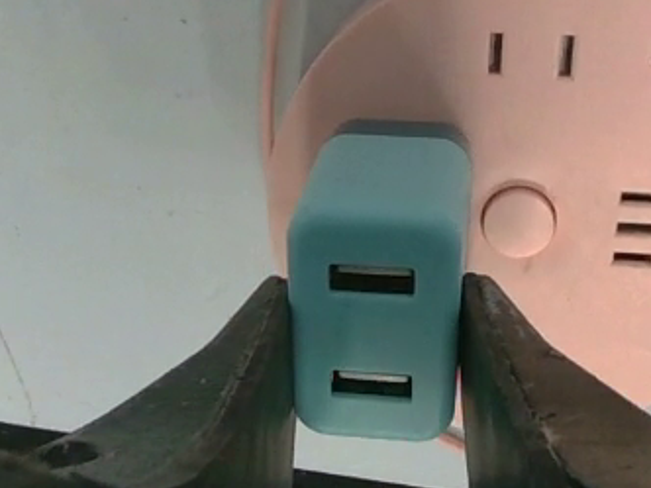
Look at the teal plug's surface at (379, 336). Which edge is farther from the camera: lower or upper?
The lower edge.
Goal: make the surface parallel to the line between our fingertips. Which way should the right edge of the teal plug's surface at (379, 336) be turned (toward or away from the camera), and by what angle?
Turn it away from the camera by 1°.
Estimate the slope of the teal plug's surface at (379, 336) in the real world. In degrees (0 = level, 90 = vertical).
9°.
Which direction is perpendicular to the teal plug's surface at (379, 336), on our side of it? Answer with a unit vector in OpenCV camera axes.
(-0.09, 0.29, -0.95)
